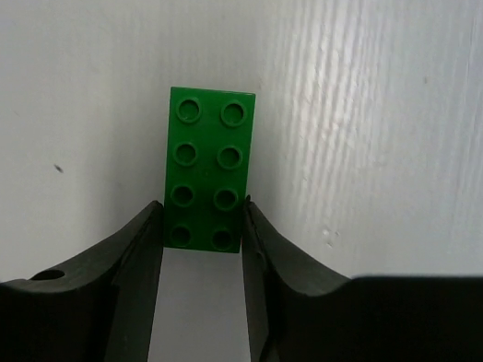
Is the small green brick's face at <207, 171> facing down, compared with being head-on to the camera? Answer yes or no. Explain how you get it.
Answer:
Normal (right, down, forward): [0.05, 0.17, -0.98]
Result: yes
